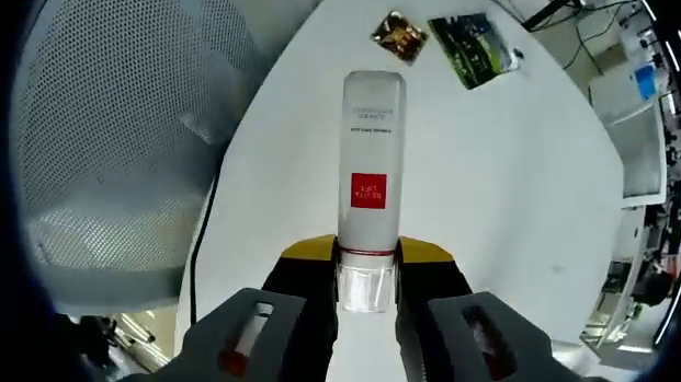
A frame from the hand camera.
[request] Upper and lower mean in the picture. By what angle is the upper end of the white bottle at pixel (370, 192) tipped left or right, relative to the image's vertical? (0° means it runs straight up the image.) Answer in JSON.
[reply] {"direction": "right", "degrees": 3}
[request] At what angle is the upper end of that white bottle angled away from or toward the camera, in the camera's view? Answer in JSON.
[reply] {"direction": "toward", "degrees": 15}
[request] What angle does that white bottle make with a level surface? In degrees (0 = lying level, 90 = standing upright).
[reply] 9°
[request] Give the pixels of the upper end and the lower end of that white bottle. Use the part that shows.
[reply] (376, 71) and (362, 311)
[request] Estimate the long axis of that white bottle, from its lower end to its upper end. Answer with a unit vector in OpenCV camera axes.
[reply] x=0.05, y=-0.98, z=-0.20
